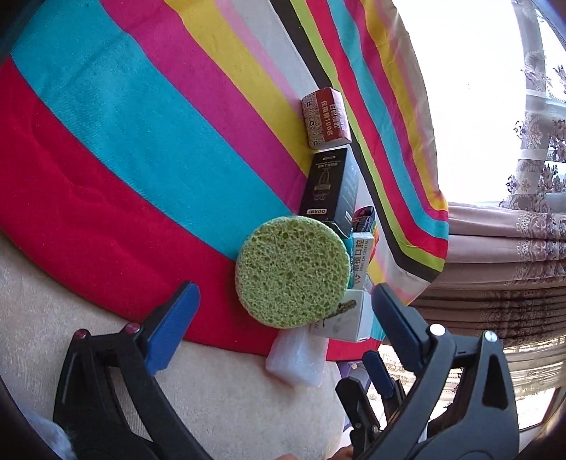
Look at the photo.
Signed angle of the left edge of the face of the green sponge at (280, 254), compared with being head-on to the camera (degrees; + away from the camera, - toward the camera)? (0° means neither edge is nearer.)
-9

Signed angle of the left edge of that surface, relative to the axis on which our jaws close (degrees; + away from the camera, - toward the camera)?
-10

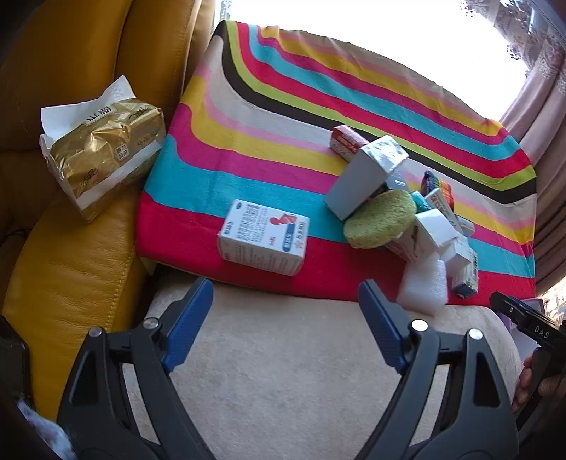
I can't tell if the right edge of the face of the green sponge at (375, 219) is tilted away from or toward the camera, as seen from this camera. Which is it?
toward the camera

